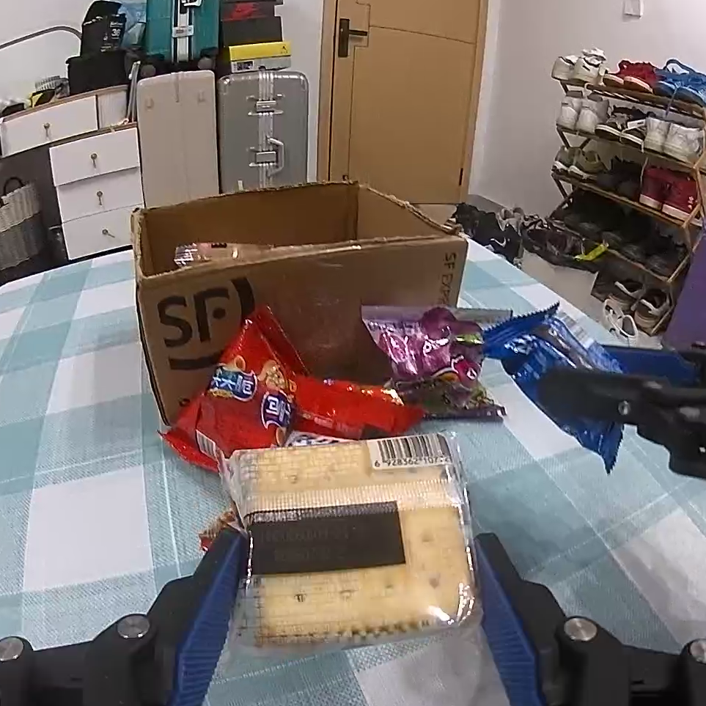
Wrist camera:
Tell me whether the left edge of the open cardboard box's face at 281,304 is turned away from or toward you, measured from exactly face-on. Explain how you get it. Normal (right, down, forward): (0.40, 0.53, -0.75)
Result: Toward
